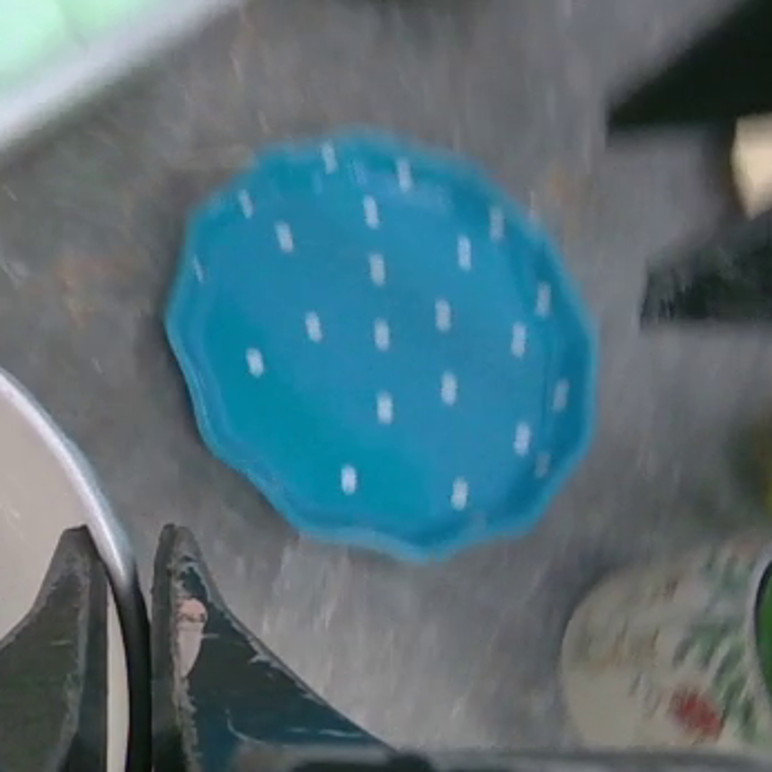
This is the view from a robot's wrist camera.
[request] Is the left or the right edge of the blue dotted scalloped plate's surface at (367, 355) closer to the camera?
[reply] Left.
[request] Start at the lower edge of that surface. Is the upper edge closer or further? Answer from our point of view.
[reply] Further.
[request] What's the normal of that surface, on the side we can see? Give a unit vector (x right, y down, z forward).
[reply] [0.41, -0.33, -0.85]
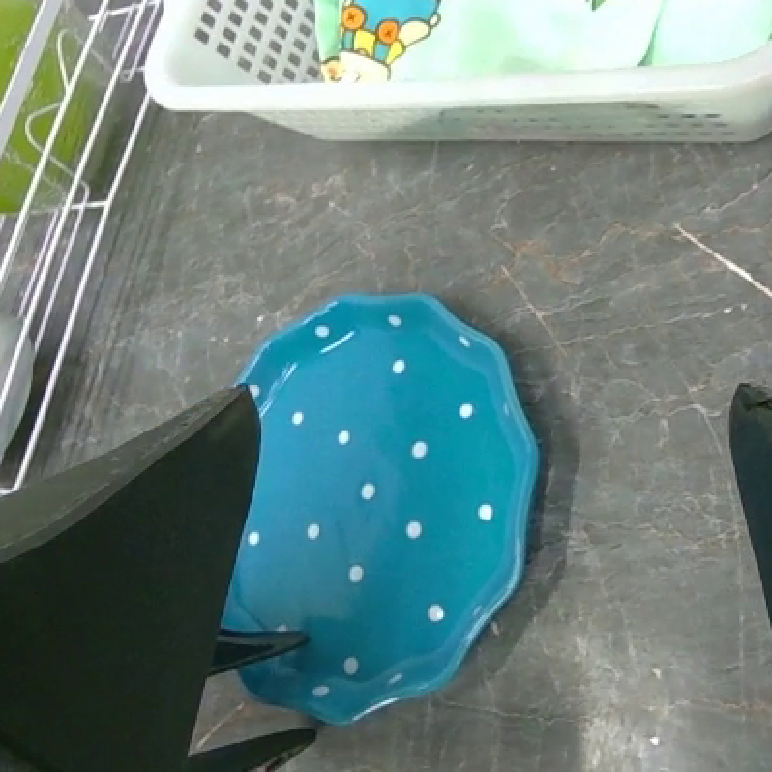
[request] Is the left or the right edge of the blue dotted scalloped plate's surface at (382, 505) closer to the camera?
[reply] Right.
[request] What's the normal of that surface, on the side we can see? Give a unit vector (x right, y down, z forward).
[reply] [-0.56, -0.26, -0.79]
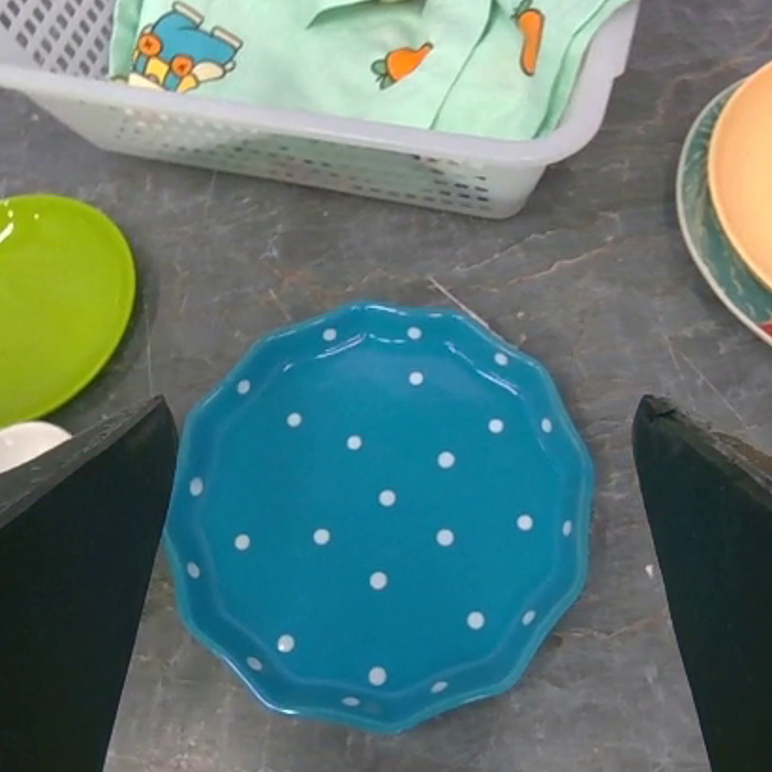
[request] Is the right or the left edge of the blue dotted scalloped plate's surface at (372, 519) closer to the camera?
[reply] Right.
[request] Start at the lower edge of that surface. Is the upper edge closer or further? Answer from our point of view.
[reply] Further.
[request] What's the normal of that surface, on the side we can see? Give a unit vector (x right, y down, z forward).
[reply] [-0.12, -0.39, -0.91]
